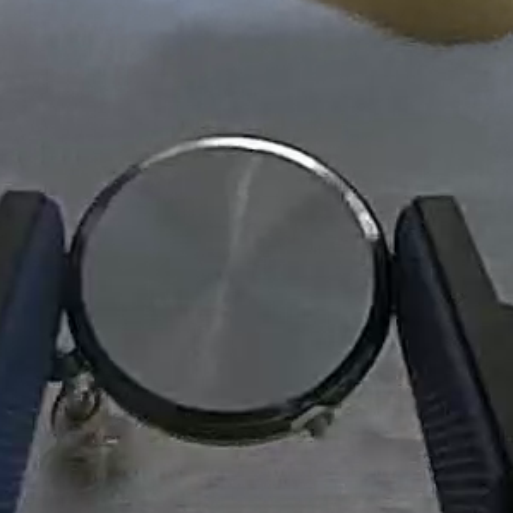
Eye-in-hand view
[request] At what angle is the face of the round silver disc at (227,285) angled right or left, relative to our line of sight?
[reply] left by 1 degree
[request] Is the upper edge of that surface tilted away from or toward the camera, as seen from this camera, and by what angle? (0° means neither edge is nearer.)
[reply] away by 16 degrees
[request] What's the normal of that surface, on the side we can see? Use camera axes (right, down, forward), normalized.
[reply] [0.01, -0.30, -0.95]
